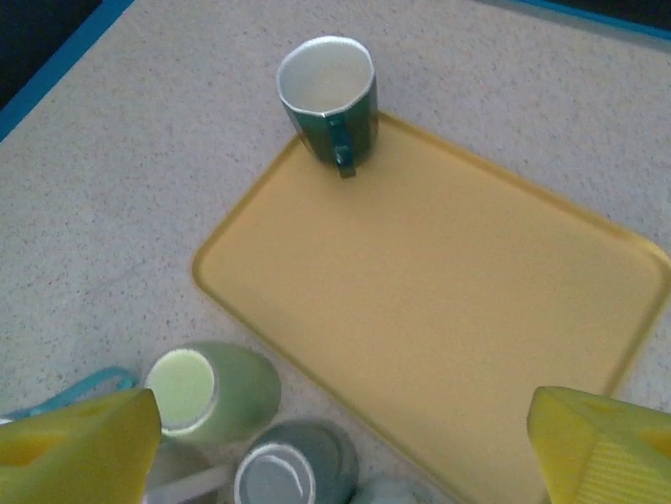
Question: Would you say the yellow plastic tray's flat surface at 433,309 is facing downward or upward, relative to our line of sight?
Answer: Up

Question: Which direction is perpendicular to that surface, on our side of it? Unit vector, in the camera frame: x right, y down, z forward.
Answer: (-0.18, -0.36, -0.92)

